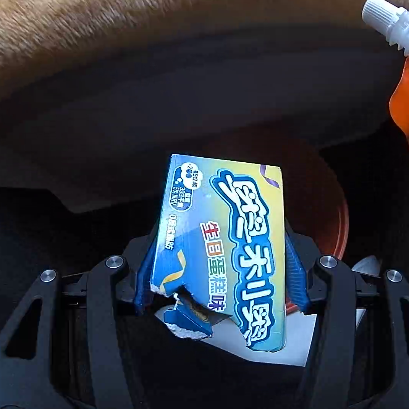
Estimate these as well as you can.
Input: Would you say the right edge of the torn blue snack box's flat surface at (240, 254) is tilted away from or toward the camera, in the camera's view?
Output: Away
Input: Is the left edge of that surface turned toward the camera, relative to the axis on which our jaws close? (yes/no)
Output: Yes
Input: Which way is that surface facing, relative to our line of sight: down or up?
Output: Up
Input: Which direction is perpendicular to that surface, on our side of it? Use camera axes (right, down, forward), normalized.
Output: [0.21, -0.40, -0.89]
